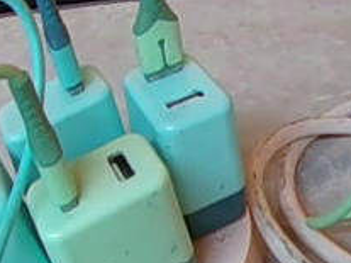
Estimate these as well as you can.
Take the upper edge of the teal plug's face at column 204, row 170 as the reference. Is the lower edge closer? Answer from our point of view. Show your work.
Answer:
Normal (right, down, forward): x=0.31, y=0.50, z=-0.81
Result: no
